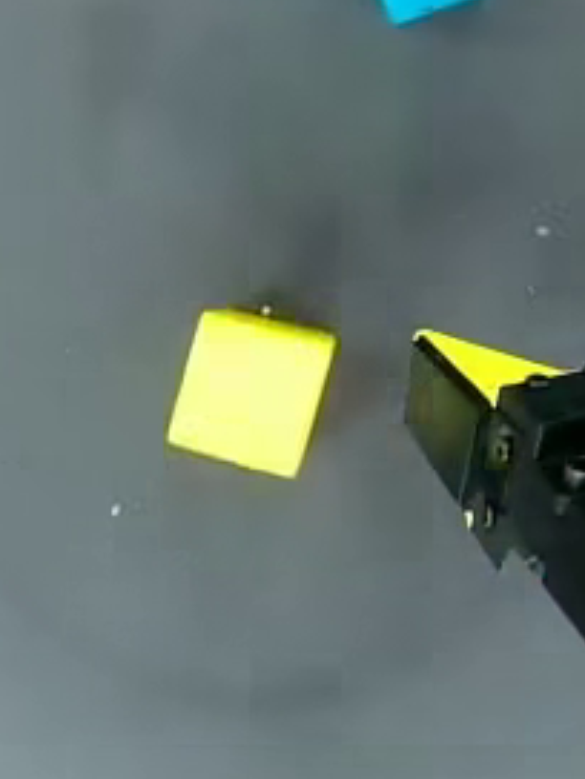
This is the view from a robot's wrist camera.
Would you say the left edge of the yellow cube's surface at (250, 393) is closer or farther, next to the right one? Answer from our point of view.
Farther.
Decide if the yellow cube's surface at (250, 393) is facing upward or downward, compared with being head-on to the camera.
Down.
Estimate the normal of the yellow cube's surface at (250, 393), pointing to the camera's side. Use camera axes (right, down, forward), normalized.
(-0.11, 0.14, -0.99)
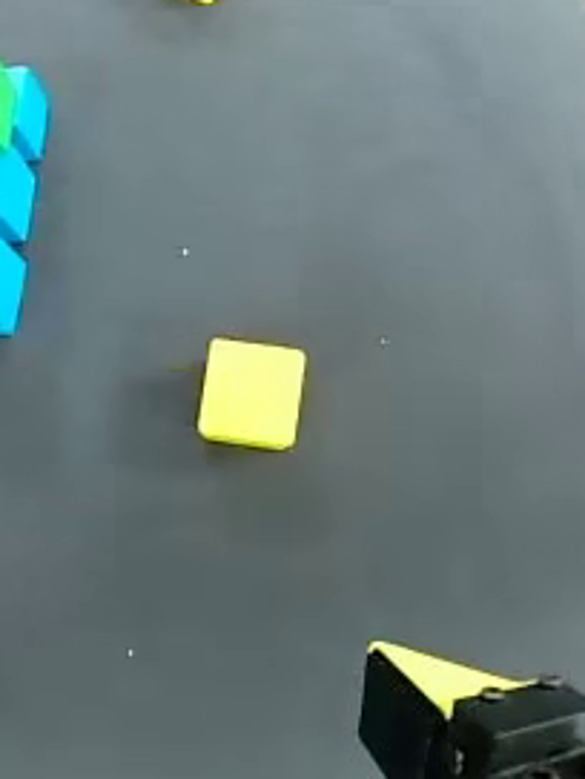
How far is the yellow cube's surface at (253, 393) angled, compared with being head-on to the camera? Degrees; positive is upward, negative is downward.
8
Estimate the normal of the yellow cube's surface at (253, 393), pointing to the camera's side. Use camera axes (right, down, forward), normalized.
(0.10, -0.14, -0.98)
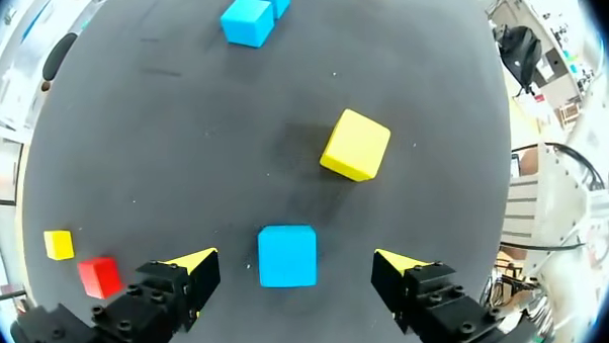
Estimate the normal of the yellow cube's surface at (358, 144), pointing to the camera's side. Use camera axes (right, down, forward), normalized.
(0.05, -0.12, -0.99)
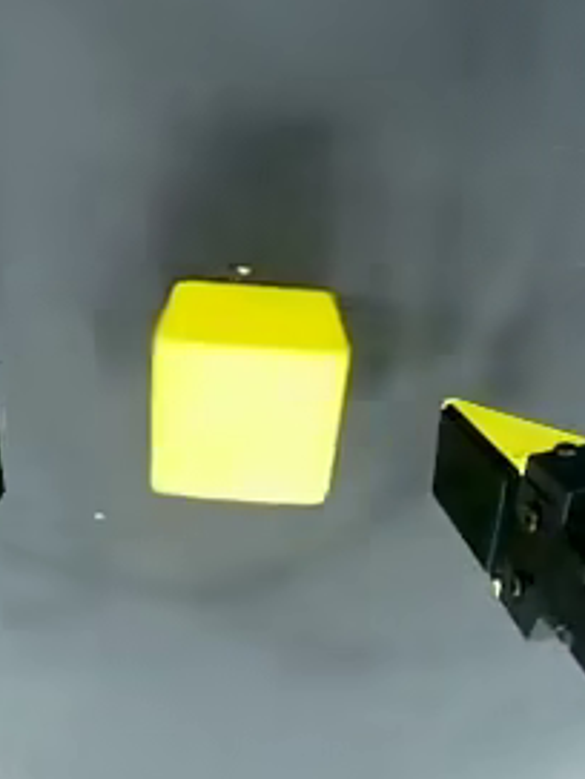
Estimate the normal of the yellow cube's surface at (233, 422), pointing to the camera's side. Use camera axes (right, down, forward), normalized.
(0.02, 0.47, -0.88)
